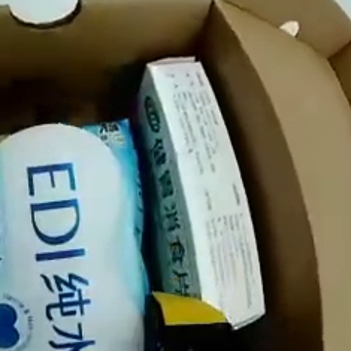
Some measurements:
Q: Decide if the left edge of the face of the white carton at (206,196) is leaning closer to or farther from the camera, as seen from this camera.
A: closer
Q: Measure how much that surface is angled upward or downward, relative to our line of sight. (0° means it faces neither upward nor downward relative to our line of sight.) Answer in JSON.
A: {"direction": "up", "degrees": 15}
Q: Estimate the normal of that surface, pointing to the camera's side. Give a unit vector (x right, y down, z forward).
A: x=0.28, y=-0.30, z=-0.91
